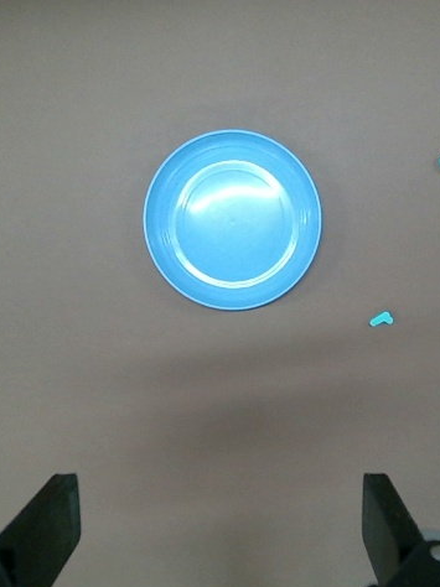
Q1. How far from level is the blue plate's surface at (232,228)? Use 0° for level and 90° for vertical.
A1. 0°

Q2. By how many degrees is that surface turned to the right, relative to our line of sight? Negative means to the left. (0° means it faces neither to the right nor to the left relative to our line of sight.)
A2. -3

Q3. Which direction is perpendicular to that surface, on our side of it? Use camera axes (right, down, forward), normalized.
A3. x=-0.07, y=0.10, z=-0.99

